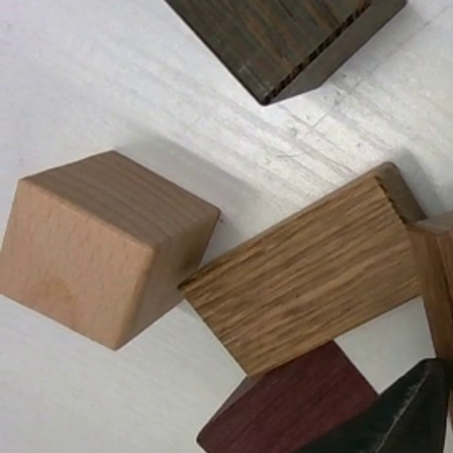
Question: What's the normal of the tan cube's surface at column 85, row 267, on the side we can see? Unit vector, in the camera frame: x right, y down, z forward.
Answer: (-0.42, 0.31, -0.86)

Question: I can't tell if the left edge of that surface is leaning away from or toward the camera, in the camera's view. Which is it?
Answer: away

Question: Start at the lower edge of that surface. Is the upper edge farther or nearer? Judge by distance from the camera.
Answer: nearer

